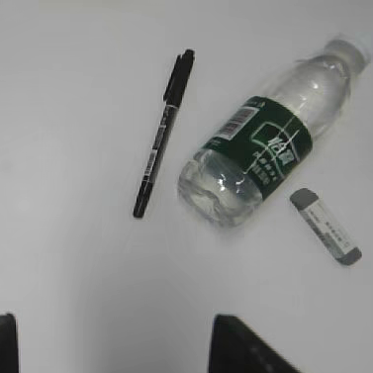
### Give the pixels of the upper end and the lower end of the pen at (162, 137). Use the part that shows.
(188, 49) and (137, 218)

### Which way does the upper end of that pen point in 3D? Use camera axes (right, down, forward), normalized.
x=0.26, y=-0.93, z=0.24

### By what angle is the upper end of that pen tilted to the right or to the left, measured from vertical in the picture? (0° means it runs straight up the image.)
17 degrees right

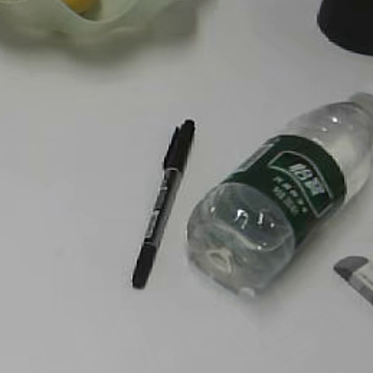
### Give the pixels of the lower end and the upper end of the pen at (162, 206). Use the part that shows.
(138, 289) and (188, 120)

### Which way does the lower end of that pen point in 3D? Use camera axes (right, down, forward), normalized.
x=-0.19, y=0.72, z=-0.67

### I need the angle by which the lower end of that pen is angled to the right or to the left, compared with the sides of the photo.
17 degrees left

